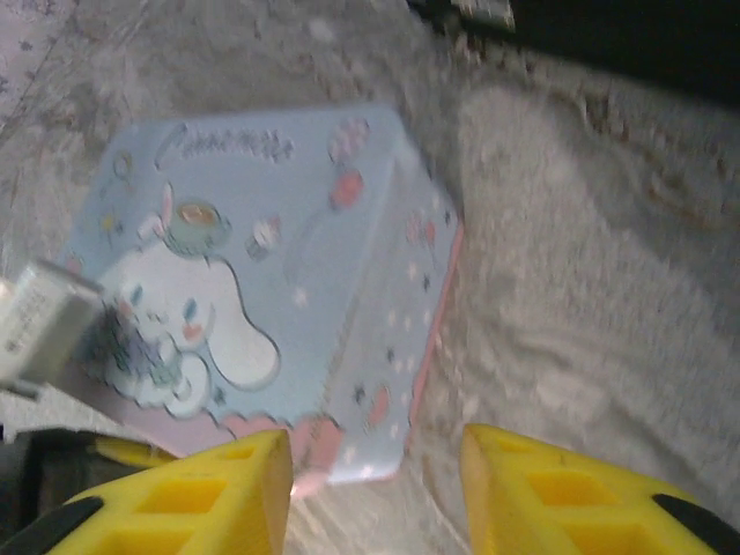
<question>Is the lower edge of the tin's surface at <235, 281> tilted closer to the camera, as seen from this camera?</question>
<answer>Yes.</answer>
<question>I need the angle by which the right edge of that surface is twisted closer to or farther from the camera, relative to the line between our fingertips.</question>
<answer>26 deg closer.</answer>
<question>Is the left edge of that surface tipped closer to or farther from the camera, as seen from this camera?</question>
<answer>Farther.</answer>
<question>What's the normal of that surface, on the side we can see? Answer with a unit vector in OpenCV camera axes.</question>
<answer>x=-0.46, y=-0.31, z=-0.83</answer>
